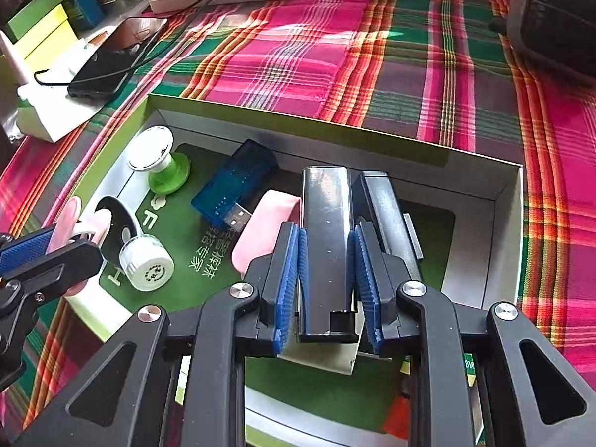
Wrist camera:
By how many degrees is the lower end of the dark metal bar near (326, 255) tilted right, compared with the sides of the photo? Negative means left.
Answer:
-3
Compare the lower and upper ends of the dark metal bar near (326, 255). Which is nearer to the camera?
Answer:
lower
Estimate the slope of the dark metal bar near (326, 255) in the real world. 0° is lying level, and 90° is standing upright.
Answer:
4 degrees
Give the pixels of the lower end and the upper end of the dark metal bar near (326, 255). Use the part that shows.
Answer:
(321, 342) and (329, 166)
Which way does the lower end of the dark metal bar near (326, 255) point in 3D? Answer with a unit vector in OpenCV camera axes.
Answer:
[-0.09, 0.88, -0.46]
